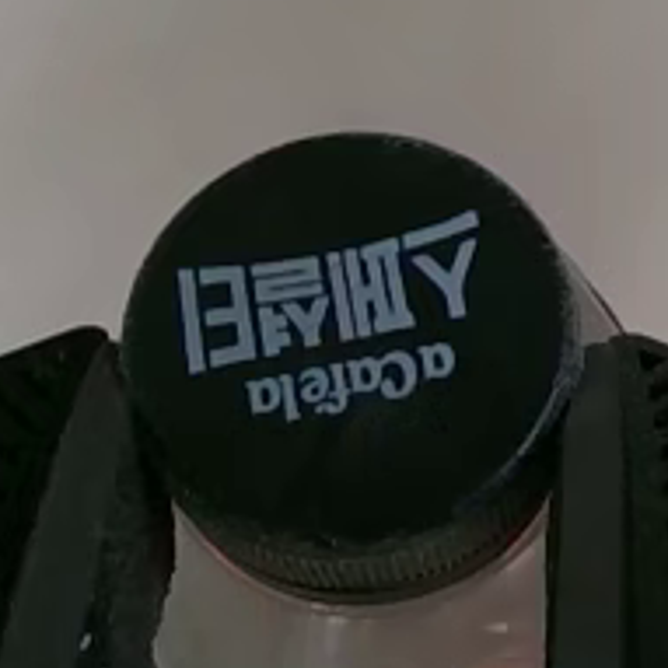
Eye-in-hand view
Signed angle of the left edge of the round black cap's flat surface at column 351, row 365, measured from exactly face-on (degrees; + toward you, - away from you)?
-6

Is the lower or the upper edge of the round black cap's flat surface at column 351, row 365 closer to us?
Lower

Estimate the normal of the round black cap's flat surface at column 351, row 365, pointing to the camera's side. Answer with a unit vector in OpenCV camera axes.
[-0.11, -0.43, -0.90]

